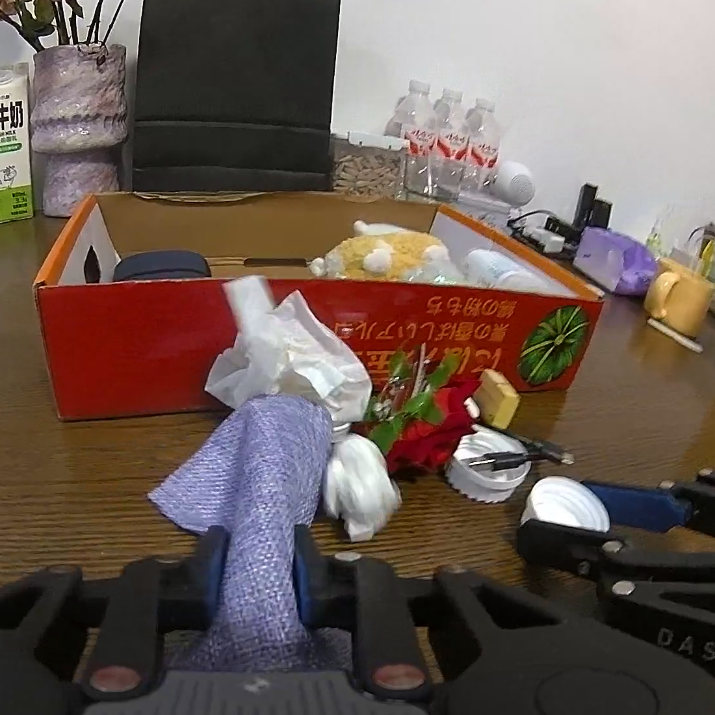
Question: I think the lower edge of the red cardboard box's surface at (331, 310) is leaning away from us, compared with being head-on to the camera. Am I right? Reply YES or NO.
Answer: YES

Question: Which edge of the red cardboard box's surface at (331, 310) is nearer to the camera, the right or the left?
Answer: the left edge

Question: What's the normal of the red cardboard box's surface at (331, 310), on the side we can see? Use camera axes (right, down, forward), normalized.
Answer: [0.35, 0.55, -0.76]

